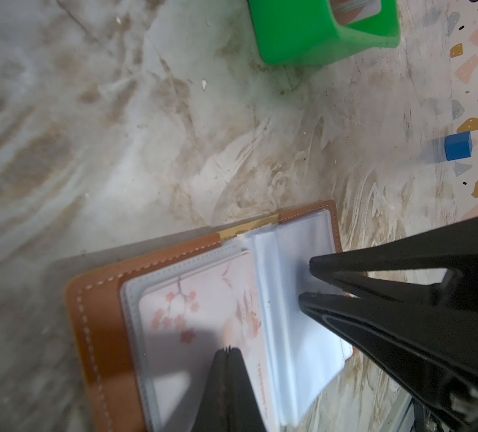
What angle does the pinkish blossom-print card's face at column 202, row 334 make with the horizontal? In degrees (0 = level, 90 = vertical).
2 degrees
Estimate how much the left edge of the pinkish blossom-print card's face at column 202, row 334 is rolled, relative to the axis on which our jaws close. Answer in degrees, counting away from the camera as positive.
-38
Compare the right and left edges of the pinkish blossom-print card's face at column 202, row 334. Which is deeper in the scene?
right
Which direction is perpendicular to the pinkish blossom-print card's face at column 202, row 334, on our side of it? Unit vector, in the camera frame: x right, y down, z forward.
(0.66, -0.07, -0.75)
